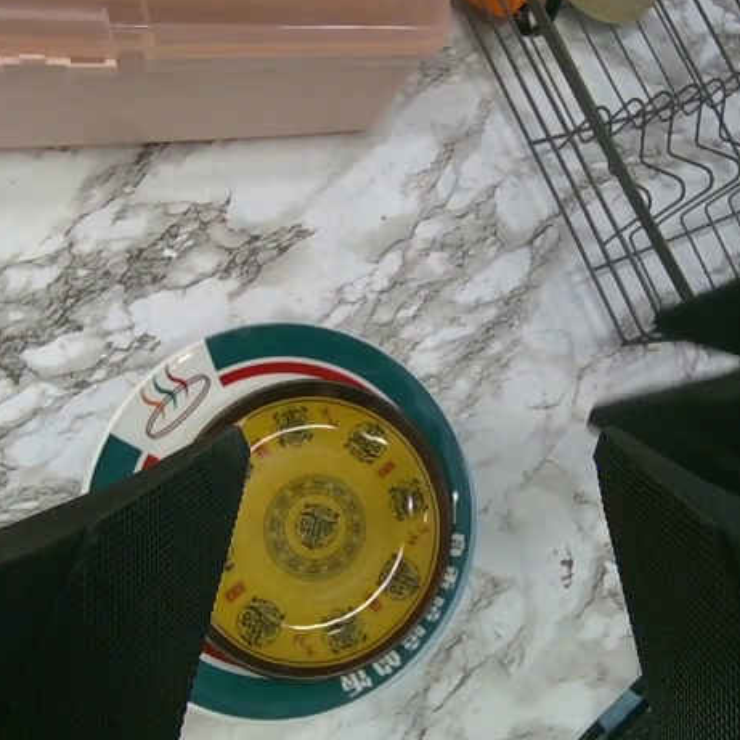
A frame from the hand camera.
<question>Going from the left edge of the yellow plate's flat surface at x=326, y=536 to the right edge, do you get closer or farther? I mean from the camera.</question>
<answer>Farther.</answer>
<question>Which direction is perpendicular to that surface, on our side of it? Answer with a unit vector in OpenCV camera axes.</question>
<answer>(0.35, -0.28, -0.90)</answer>
